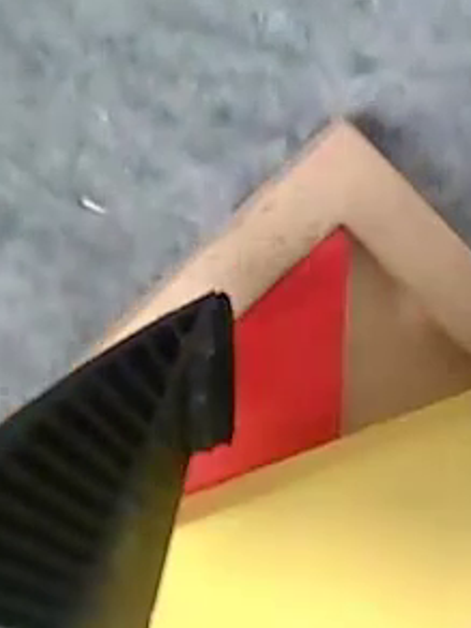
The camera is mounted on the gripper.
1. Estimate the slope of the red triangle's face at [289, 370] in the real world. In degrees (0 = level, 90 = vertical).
2 degrees
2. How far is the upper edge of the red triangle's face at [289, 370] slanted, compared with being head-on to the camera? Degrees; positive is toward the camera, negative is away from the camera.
24
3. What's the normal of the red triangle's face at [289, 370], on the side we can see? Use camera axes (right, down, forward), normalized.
[-0.01, 0.35, -0.94]
